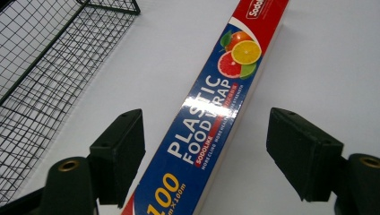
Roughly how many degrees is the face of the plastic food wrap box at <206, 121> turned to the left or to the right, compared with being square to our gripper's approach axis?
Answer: 13° to the left
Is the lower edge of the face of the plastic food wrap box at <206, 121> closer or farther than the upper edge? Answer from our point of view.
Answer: Closer
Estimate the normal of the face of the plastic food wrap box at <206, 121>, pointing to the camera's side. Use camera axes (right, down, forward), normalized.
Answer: (-0.16, -0.41, -0.90)
